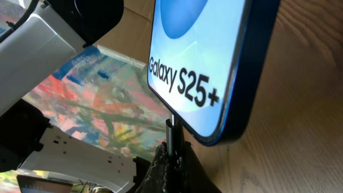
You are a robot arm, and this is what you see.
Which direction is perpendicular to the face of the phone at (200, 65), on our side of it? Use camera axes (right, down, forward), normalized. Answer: [-0.92, -0.08, -0.40]
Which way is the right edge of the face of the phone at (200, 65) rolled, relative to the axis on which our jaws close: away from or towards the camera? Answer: Towards
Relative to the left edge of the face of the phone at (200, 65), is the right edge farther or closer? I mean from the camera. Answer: Closer
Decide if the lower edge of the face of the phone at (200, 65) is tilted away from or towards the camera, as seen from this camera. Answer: Towards
